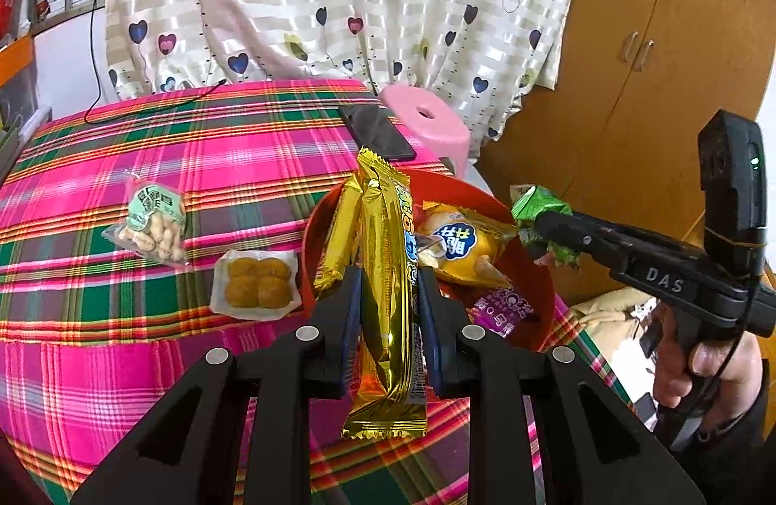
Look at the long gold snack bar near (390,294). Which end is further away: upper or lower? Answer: Upper.
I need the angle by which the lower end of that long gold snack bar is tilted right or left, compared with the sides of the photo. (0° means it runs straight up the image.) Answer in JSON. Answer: {"direction": "right", "degrees": 2}
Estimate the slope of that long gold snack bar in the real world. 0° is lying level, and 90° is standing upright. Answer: 11 deg.
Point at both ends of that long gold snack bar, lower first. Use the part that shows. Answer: (395,438) and (385,148)
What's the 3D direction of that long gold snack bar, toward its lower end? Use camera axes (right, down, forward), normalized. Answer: [0.03, 0.89, -0.46]
